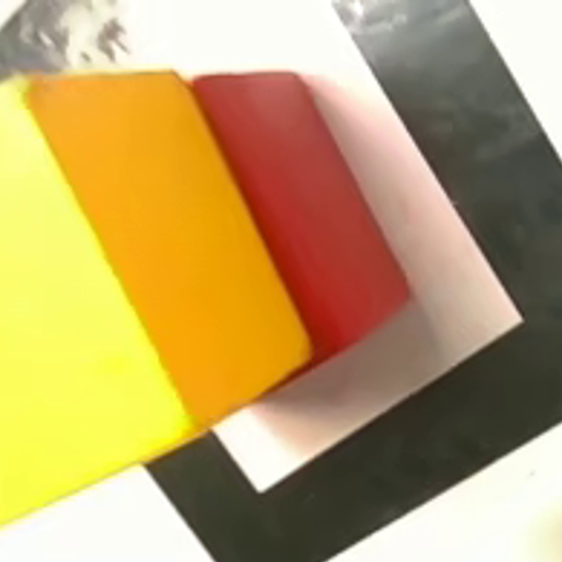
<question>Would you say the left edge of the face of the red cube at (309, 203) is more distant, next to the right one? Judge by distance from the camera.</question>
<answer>nope</answer>
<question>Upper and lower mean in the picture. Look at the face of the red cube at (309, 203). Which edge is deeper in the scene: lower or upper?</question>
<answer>upper</answer>
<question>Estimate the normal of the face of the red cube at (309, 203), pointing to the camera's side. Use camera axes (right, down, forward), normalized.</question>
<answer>x=0.80, y=-0.47, z=-0.39</answer>
